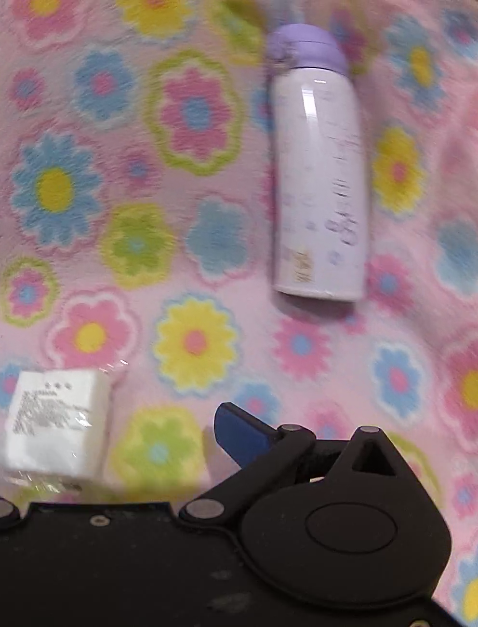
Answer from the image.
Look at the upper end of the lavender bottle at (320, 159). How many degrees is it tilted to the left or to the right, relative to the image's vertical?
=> 5° left
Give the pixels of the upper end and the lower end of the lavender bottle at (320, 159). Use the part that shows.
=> (297, 23) and (320, 299)
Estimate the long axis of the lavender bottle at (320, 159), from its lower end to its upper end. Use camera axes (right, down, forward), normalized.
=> [0.09, -0.99, -0.05]
